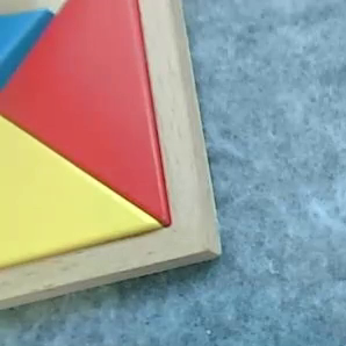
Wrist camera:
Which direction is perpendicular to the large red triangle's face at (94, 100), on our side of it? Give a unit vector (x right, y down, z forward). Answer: (-0.46, -0.33, -0.83)
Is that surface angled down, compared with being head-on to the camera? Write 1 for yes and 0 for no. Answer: 0
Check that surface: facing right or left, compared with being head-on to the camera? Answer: left
